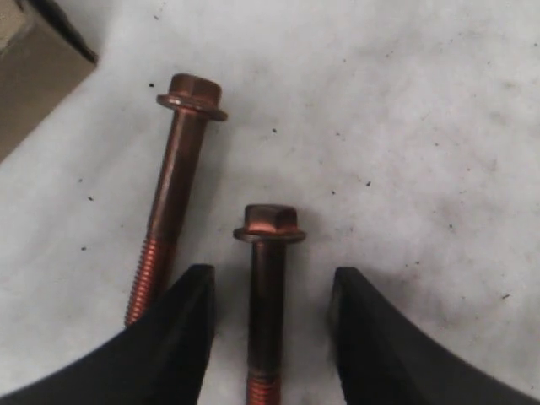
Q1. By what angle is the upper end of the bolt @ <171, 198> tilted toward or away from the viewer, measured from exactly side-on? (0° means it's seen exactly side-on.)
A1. Toward the viewer by 8 degrees

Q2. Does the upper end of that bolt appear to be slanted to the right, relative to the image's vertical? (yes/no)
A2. Yes

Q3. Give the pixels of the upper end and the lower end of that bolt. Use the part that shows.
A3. <199, 77> and <141, 327>

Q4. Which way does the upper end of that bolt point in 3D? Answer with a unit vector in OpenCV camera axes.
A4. x=0.23, y=-0.97, z=-0.08

